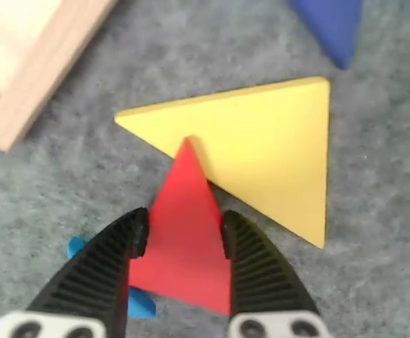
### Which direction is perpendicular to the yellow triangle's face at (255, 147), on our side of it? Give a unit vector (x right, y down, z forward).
(0.05, 0.45, -0.89)

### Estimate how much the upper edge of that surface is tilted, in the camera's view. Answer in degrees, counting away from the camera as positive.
-23

